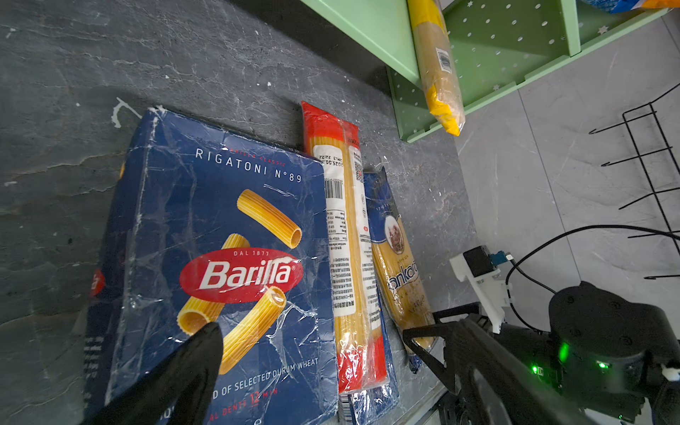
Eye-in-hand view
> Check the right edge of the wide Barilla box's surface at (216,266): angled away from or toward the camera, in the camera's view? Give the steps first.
Normal (right, down, forward): (0.70, -0.21, -0.68)
Result: away
